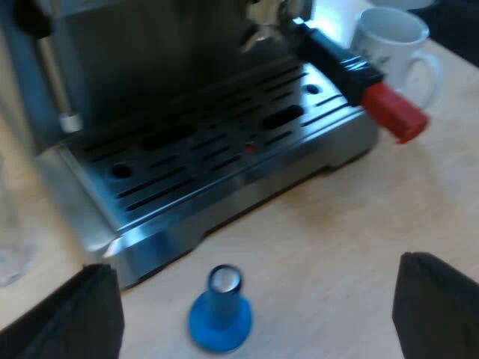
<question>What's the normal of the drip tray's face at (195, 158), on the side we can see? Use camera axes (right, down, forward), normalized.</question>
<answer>(0.10, -0.67, -0.74)</answer>
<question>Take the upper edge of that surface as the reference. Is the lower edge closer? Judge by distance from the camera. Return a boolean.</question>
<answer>true</answer>
